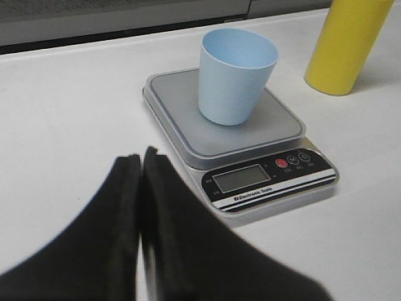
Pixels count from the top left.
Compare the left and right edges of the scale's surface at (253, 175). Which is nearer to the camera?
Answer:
the left edge
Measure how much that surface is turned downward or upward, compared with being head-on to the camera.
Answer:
upward by 37°
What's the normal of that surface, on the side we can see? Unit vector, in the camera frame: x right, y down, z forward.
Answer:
(0.20, -0.62, -0.76)
